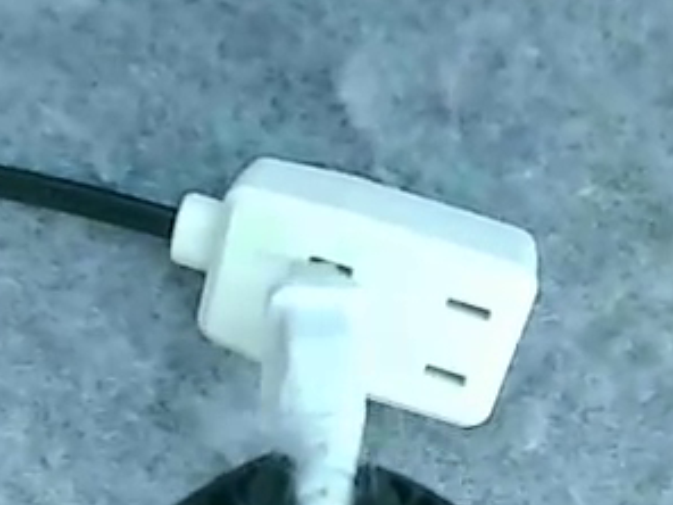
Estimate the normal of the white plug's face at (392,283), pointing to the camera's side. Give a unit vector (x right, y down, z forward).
(-0.14, 0.35, -0.93)
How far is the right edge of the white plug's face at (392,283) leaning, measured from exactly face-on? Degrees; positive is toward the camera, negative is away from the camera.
6
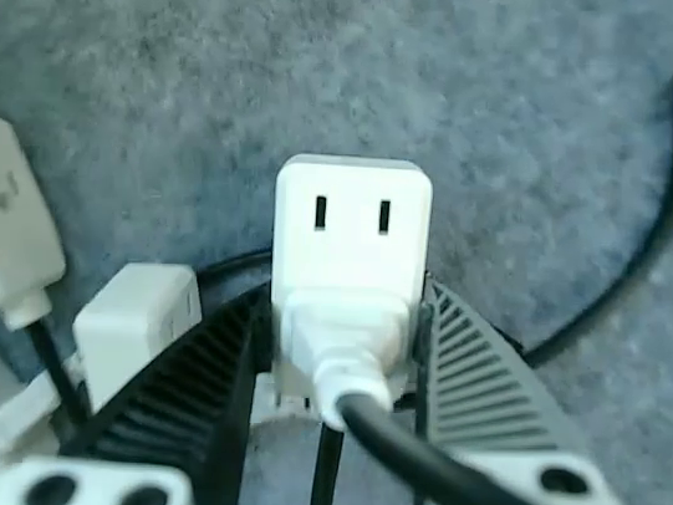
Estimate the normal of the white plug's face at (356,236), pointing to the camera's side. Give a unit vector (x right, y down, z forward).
(-0.11, 0.25, -0.96)
